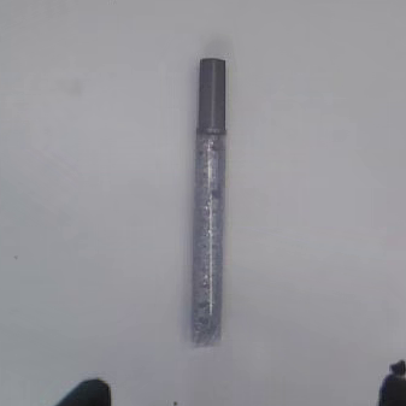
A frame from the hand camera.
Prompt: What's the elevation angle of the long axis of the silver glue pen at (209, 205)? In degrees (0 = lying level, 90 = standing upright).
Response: 0°

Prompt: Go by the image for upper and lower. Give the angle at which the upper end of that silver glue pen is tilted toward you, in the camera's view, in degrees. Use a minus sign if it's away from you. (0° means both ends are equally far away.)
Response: 0

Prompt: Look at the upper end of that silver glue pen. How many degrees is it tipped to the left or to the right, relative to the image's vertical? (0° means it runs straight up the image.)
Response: 2° right

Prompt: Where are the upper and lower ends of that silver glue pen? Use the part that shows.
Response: (213, 58) and (205, 345)

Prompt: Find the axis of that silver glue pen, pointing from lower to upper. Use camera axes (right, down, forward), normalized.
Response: (0.03, -1.00, 0.00)

